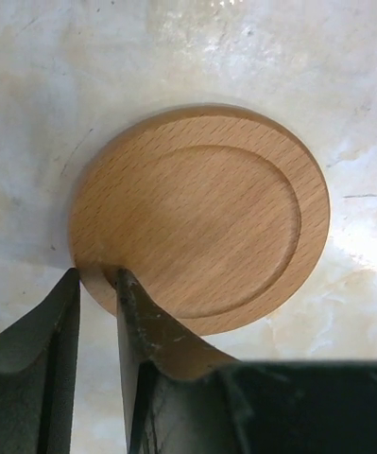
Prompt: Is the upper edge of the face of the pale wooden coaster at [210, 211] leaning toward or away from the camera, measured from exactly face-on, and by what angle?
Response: 26 degrees toward

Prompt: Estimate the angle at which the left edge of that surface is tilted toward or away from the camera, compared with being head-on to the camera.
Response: 12 degrees toward

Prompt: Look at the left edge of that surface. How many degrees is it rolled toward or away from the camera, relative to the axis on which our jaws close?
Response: 3 degrees away

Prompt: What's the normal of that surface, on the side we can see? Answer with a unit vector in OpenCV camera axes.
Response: x=0.13, y=0.47, z=-0.87

